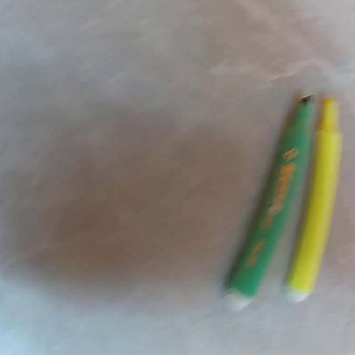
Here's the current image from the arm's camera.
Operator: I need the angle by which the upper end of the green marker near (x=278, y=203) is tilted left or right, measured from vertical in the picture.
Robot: 20° right.
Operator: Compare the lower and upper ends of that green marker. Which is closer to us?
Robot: The lower end.
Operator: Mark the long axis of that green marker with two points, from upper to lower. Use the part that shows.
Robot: (x=307, y=95) and (x=231, y=307)
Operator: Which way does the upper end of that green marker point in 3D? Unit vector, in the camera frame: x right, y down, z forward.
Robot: [0.43, -0.87, 0.26]
